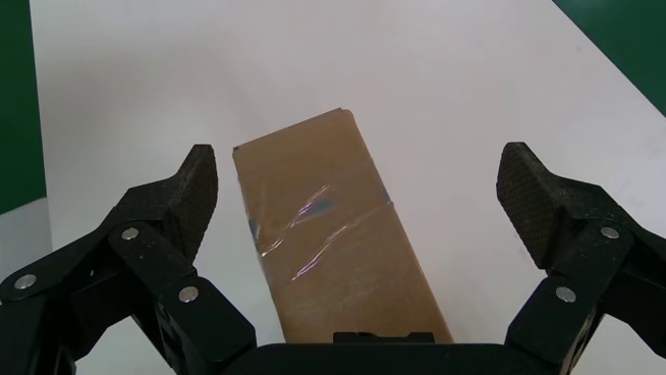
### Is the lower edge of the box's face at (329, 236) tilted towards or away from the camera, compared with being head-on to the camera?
towards

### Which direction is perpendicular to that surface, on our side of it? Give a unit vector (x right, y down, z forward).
x=-0.09, y=-0.38, z=-0.92

